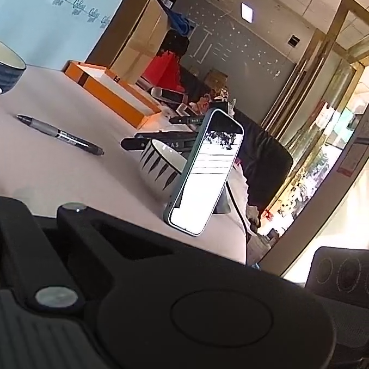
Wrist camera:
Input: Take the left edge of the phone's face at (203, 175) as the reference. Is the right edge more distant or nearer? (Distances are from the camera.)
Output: more distant
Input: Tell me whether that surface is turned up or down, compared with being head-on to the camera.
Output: down
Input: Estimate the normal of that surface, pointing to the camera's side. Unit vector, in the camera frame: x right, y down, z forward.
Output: (0.65, 0.23, -0.73)
